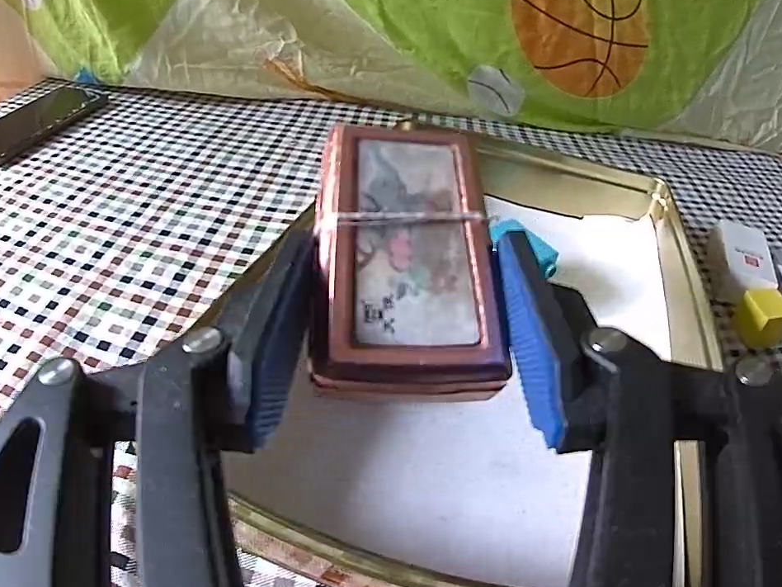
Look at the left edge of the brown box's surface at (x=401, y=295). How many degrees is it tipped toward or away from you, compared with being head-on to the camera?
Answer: 6 degrees toward me
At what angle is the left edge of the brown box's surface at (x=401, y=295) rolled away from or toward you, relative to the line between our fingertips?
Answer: 5 degrees toward me
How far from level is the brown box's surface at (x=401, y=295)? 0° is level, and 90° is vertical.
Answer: 25 degrees
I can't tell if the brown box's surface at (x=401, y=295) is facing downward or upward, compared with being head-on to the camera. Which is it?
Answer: upward
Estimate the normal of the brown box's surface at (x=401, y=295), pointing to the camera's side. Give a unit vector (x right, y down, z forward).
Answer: [0.08, -0.40, -0.91]
